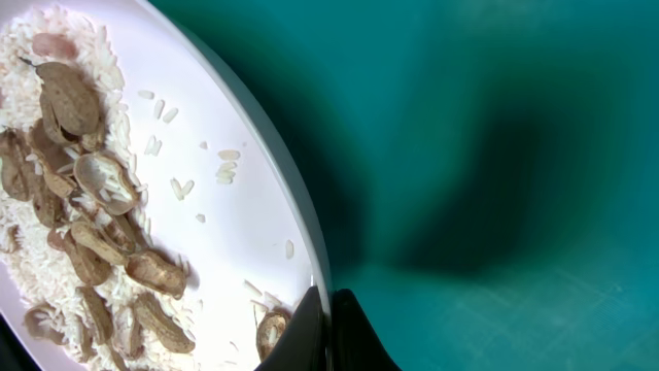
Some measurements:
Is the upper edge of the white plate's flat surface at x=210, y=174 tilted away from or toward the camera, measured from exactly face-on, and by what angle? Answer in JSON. {"direction": "toward", "degrees": 17}
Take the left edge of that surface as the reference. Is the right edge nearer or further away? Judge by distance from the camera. nearer
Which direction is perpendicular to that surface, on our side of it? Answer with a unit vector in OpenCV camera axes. [-0.35, 0.25, -0.90]
